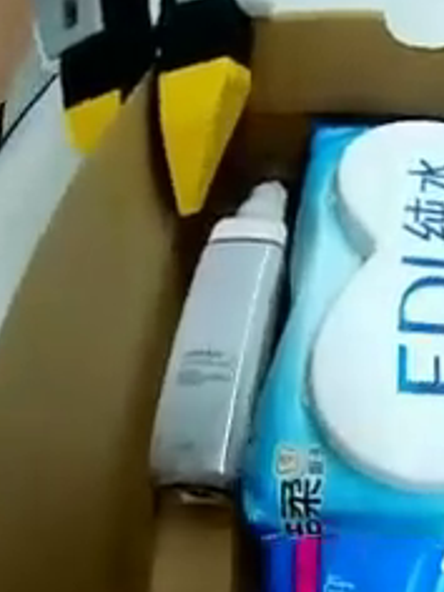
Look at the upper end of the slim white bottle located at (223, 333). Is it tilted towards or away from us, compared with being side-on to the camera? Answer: Away from us.
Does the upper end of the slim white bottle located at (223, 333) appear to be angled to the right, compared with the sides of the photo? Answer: Yep.
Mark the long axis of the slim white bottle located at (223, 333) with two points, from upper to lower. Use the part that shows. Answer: (273, 180) and (190, 490)
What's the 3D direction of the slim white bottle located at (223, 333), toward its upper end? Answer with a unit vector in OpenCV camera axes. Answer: [0.22, -0.80, 0.56]
